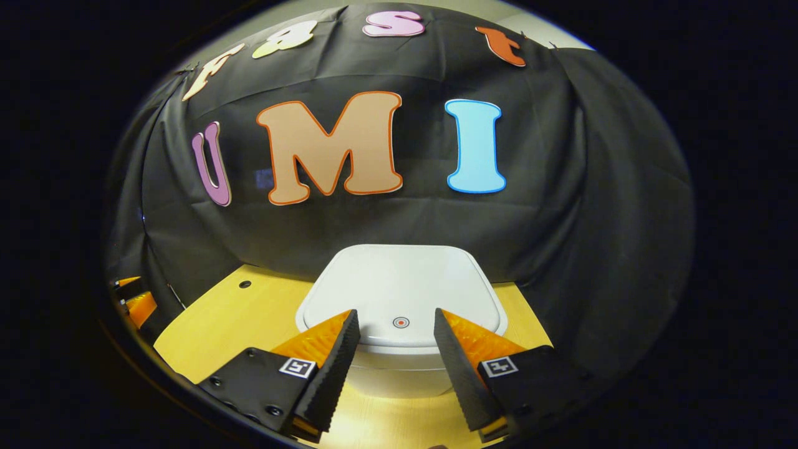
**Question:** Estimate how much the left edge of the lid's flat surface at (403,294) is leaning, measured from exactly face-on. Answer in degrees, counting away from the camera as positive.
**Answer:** -2

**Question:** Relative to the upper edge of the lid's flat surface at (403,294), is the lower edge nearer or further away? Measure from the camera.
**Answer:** Nearer.

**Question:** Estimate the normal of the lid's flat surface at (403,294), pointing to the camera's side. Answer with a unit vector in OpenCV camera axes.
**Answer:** [0.01, -0.93, -0.37]

